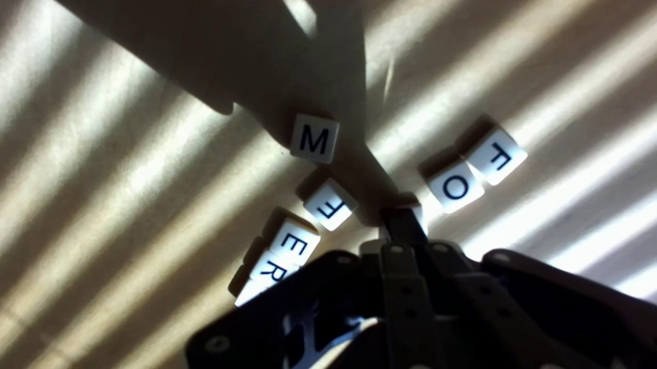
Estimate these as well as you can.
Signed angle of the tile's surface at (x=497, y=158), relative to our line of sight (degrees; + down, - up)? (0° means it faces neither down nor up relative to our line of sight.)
18
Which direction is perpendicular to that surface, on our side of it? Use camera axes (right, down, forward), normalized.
[-0.07, 0.35, -0.93]
